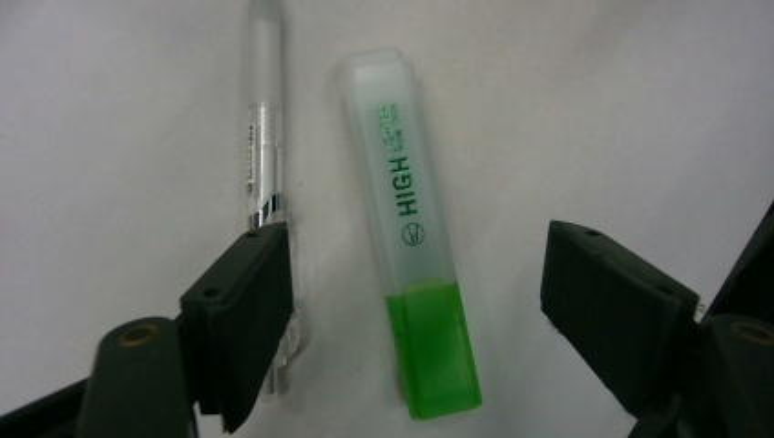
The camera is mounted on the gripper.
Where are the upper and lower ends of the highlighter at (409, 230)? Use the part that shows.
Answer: (374, 51) and (445, 415)
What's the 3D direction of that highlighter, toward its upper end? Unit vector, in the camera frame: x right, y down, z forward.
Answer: (-0.19, -0.98, 0.09)
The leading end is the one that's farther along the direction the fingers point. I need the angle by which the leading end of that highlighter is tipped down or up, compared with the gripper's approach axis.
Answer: Up by 67°
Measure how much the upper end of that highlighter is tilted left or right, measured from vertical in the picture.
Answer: Left by 11°
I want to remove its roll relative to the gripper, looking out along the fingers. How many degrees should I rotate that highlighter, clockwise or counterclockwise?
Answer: Turn it clockwise by 12°
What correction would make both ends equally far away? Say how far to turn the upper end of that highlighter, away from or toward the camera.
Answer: Turn it toward the camera by 3°
